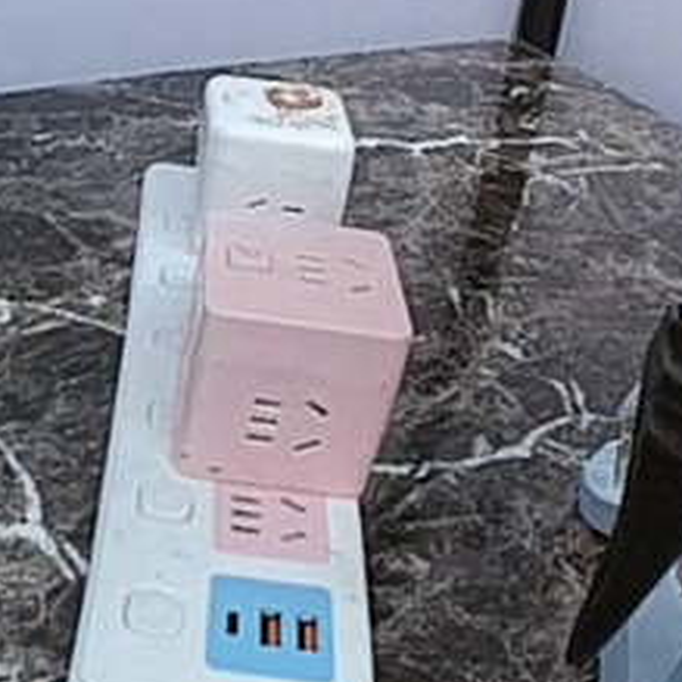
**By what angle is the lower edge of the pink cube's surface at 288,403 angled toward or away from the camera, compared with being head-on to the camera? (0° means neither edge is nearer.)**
37° away from the camera

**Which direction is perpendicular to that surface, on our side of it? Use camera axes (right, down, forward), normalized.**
(0.09, 0.56, -0.83)

